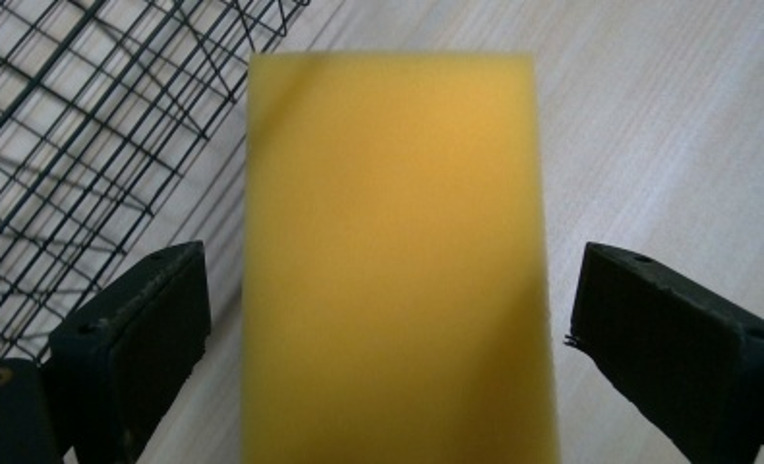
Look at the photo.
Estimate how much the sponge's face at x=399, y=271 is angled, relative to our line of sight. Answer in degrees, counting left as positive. -6
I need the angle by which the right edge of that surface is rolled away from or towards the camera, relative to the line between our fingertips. 0 degrees
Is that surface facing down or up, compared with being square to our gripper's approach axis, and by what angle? up by 24 degrees
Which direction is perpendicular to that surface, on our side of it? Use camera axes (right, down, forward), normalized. x=0.07, y=-0.12, z=-0.99
